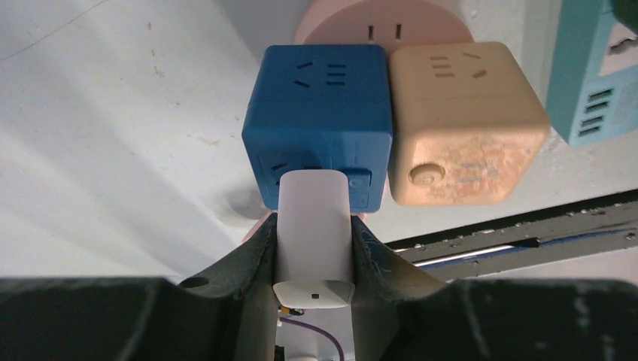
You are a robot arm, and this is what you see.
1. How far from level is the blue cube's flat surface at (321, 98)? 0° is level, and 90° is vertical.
84°.
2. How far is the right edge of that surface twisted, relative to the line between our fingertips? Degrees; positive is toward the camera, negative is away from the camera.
2
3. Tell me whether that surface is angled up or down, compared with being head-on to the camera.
Up.
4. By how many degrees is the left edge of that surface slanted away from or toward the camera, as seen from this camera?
3° away from the camera.
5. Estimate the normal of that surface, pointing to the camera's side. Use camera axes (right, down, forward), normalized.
(-0.04, -0.57, -0.82)
